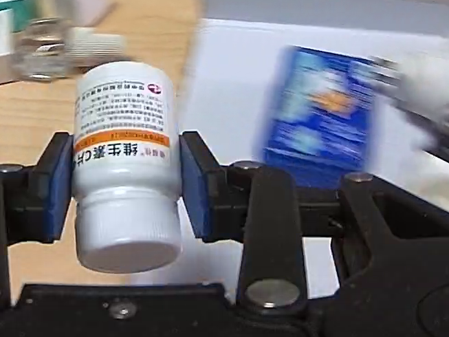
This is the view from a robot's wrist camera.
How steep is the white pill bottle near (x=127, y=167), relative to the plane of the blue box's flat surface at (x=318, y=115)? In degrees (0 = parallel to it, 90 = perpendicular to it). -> 17°
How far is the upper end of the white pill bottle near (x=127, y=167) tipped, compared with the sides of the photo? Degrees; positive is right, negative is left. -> -2
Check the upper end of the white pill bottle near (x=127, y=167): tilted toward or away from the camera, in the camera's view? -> away from the camera
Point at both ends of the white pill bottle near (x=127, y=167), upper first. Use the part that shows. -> (x=123, y=60) and (x=131, y=273)
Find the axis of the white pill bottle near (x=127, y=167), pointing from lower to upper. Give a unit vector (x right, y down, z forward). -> (-0.12, -0.94, 0.32)
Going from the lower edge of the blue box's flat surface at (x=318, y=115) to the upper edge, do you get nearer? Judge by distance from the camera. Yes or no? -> no
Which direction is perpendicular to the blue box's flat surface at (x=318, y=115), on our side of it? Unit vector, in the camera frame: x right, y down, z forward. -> (0.03, -0.59, -0.81)
